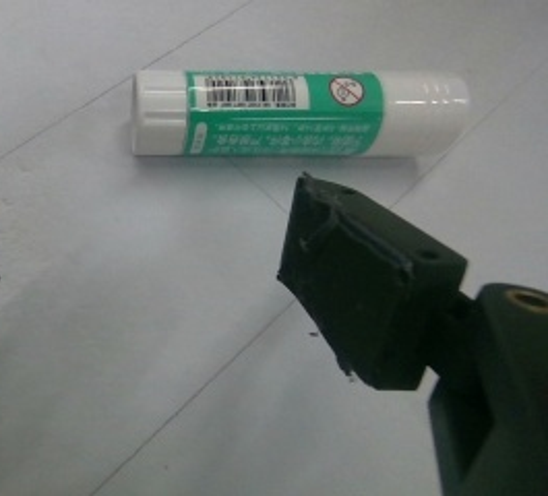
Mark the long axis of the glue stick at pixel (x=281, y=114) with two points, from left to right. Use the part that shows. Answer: (x=132, y=109) and (x=465, y=120)
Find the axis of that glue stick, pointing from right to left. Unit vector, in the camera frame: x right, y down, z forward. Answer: (-0.93, -0.02, -0.37)
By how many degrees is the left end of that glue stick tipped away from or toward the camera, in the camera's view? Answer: toward the camera by 23 deg
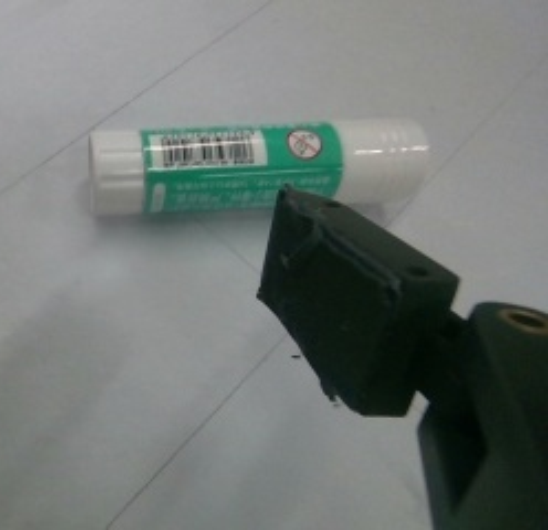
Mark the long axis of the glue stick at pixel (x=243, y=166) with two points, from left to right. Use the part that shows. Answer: (x=92, y=180) and (x=428, y=150)
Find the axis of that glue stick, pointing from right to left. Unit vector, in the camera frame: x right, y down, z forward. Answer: (-0.92, 0.09, -0.39)
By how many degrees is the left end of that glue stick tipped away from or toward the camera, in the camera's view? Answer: toward the camera by 22 deg
